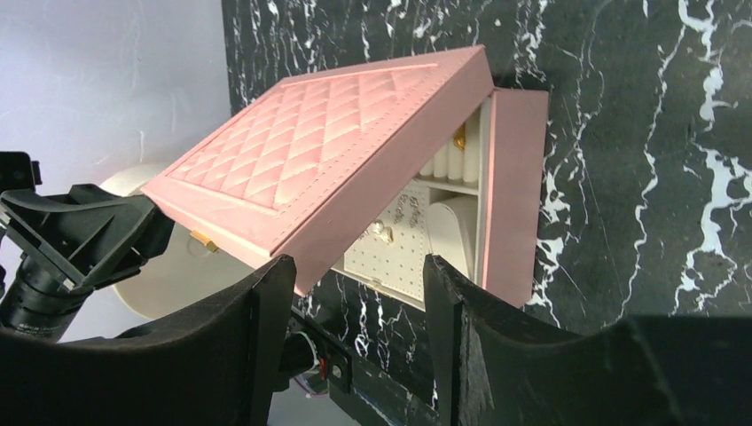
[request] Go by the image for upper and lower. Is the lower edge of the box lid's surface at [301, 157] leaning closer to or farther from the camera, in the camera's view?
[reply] closer to the camera
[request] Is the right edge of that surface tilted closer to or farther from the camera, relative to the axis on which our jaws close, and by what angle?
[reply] 24° closer to the camera
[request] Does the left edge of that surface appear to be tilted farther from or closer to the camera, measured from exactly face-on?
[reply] farther from the camera
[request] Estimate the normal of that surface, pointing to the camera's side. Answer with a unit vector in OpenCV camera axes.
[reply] (-0.41, -0.71, -0.57)
